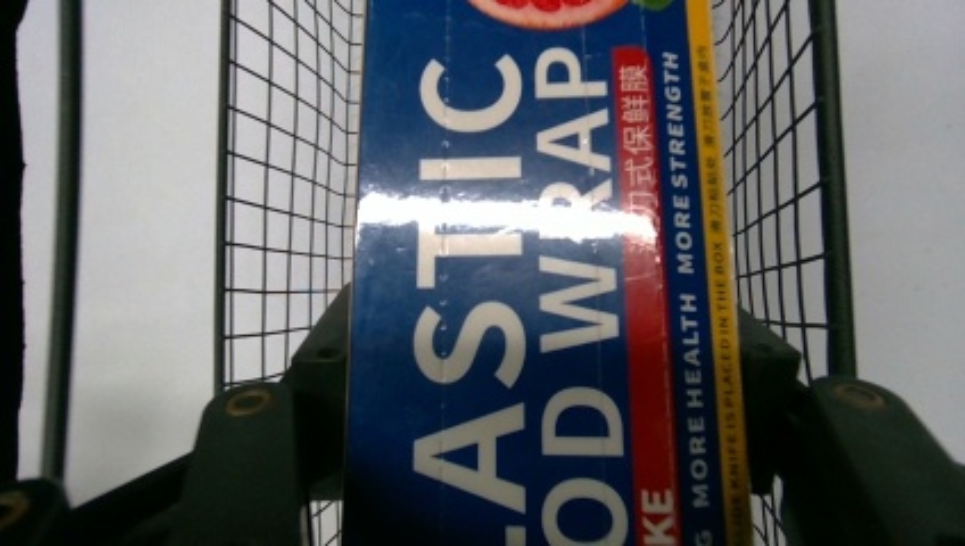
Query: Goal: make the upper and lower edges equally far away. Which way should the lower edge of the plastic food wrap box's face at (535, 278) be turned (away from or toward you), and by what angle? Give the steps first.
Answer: Normal (right, down, forward): [-0.09, -0.10, -0.99]
Result: Turn it away from me by 5°
